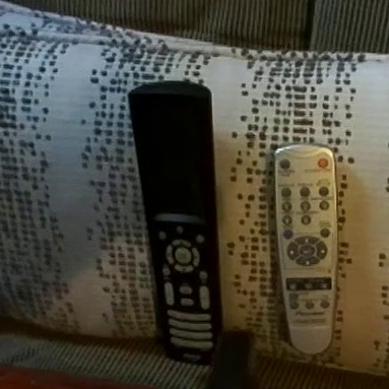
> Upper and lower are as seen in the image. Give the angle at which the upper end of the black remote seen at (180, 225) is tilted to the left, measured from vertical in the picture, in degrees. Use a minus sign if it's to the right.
5
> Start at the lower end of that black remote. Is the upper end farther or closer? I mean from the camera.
closer
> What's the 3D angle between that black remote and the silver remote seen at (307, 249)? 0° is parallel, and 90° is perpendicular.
6°
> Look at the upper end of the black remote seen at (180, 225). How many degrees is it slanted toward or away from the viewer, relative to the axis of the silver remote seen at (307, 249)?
6° toward the viewer
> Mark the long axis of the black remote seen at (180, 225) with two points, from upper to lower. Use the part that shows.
(168, 82) and (192, 364)
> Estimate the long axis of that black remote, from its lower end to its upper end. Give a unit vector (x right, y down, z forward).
[-0.06, -0.95, -0.32]
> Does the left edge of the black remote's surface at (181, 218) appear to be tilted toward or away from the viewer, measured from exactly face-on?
away from the viewer
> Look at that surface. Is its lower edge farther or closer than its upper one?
farther
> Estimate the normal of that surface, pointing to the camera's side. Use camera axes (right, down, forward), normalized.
[-0.35, 0.32, -0.88]
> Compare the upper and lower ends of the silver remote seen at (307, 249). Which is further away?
the lower end
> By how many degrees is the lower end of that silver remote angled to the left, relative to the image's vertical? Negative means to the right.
-1
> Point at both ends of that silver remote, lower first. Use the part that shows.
(308, 353) and (305, 144)
